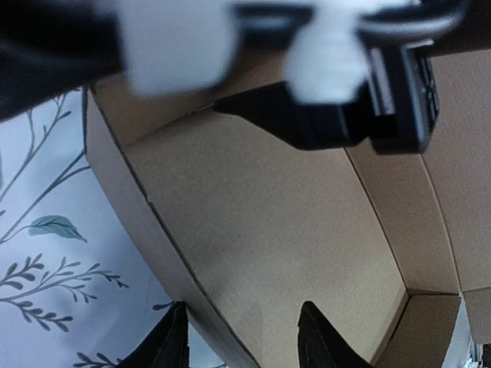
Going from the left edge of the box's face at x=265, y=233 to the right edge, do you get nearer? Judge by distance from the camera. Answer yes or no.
no

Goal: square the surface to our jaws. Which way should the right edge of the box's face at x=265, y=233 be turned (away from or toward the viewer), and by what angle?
turn it 31° toward the viewer

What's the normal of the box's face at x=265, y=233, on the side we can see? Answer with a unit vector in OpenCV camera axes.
x=0.52, y=-0.24, z=-0.82

